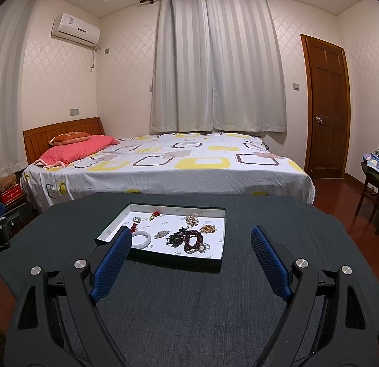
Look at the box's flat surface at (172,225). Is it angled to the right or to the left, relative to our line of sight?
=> left
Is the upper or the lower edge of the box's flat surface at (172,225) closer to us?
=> lower
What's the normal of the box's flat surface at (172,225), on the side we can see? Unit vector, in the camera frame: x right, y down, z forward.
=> (-0.07, -0.92, -0.39)
